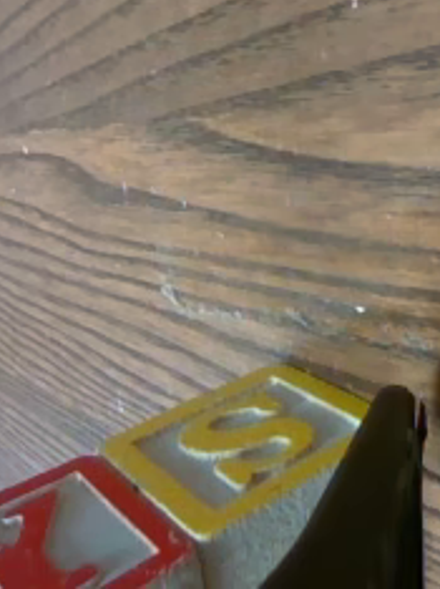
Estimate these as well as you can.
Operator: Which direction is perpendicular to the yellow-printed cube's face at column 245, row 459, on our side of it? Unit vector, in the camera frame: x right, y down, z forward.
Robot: [-0.15, -0.94, -0.29]
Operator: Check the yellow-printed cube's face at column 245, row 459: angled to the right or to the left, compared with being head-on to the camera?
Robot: to the left
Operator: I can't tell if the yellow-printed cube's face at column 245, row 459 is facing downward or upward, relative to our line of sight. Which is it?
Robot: upward
